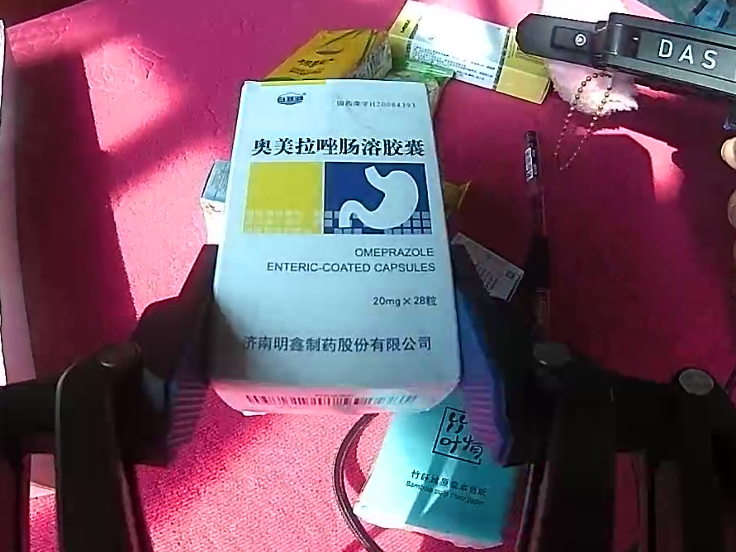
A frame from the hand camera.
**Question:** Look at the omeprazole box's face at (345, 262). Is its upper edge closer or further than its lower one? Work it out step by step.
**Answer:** Normal (right, down, forward): (0.08, -0.30, -0.95)
Result: further

